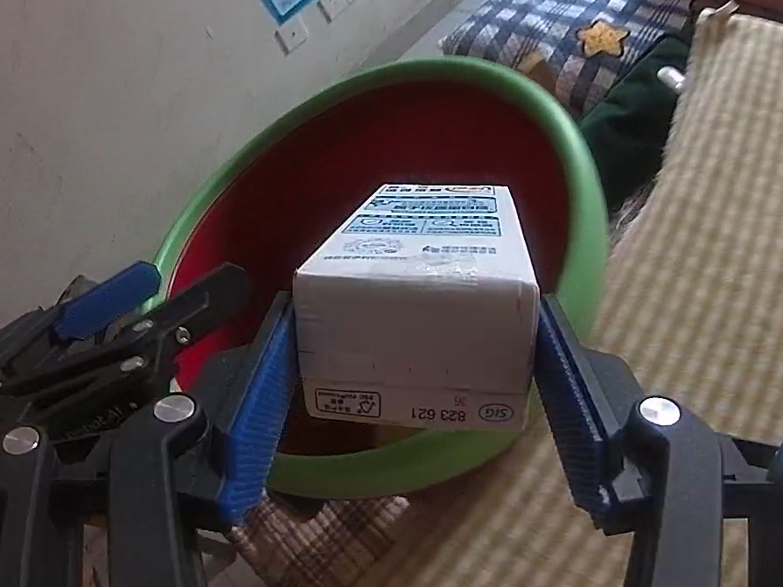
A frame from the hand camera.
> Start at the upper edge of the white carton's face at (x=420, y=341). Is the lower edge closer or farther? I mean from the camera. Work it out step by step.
Normal (right, down, forward): [-0.17, 0.31, -0.94]
Result: Farther
